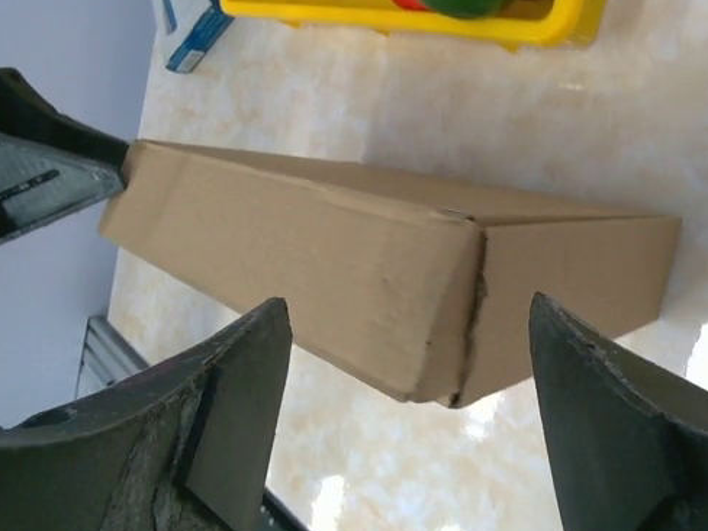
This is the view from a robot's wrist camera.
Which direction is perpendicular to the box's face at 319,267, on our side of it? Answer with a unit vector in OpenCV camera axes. [-0.69, -0.23, -0.69]
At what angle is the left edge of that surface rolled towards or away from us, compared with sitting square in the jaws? 38° away
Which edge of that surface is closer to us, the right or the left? Right
